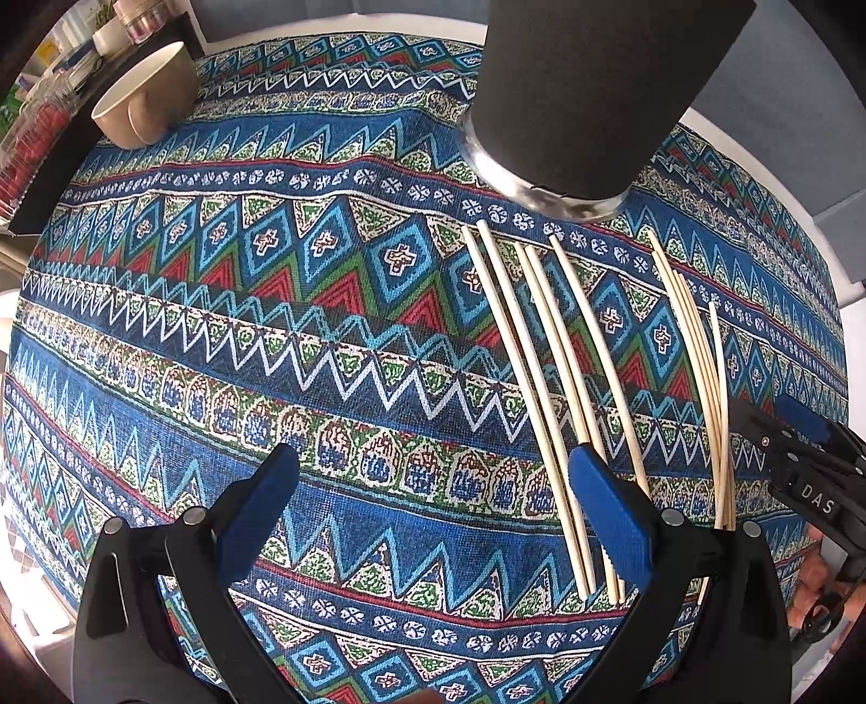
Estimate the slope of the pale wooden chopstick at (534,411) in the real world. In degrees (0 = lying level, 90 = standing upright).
0 deg

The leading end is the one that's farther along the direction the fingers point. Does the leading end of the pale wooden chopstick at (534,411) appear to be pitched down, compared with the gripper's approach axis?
No

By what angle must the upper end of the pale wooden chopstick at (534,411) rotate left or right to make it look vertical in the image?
Turn it right by 18 deg

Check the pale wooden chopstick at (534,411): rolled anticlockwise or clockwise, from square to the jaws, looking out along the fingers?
Anticlockwise

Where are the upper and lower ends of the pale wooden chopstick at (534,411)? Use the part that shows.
(462,226) and (585,600)

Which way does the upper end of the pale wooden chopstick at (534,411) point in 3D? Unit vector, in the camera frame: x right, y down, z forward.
(-0.31, -0.93, 0.18)

